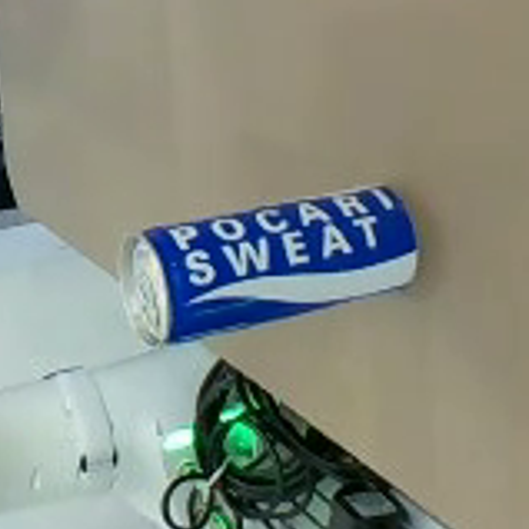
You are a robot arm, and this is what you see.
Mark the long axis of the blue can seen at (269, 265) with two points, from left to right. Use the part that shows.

(124, 299) and (414, 230)

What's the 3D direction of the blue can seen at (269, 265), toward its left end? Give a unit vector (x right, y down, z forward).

[-0.89, 0.21, -0.40]

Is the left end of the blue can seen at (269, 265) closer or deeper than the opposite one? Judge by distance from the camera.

Closer

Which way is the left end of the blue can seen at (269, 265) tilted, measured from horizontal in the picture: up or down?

Down

